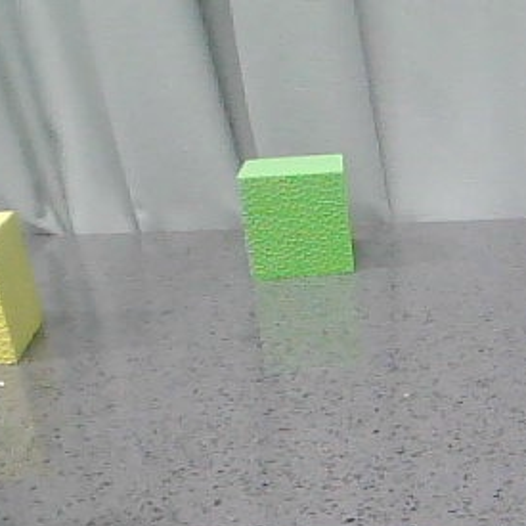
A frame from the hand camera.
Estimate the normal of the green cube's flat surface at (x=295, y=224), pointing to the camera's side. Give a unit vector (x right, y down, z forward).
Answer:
(-0.03, 0.29, -0.96)
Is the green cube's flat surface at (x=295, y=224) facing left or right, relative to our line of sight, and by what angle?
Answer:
0°
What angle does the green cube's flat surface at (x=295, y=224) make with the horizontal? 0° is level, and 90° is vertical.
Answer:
88°
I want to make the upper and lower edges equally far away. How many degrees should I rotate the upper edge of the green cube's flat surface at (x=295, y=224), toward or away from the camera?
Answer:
Turn it 15° away from the camera
